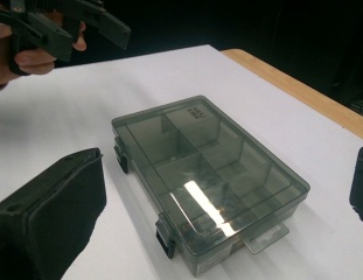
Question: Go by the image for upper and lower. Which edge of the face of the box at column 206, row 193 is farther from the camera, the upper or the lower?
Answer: Upper.

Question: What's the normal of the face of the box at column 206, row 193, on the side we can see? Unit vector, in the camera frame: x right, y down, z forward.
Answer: (0.03, -0.80, -0.60)

